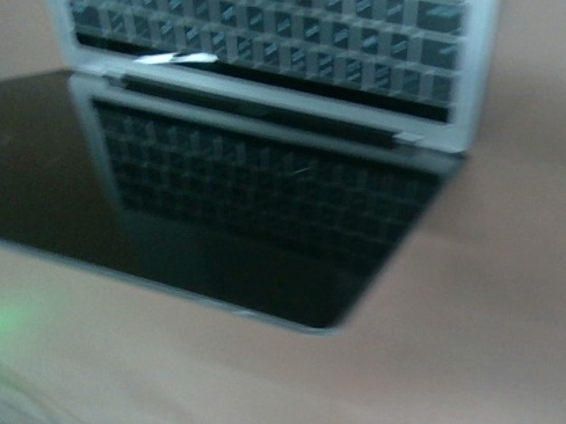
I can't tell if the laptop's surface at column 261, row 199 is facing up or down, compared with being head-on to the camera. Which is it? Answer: Up
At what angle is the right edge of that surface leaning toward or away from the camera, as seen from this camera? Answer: Toward the camera by 3 degrees
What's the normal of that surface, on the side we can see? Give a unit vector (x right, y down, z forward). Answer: x=-0.01, y=-0.90, z=-0.43
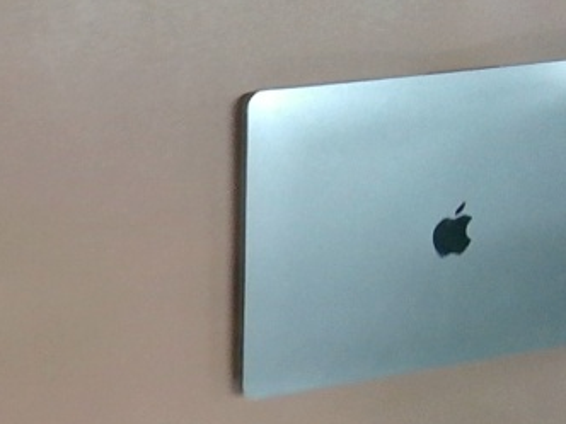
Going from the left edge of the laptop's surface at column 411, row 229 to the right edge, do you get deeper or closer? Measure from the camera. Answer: Deeper
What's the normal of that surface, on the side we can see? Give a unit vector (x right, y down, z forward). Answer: x=0.51, y=0.19, z=-0.84
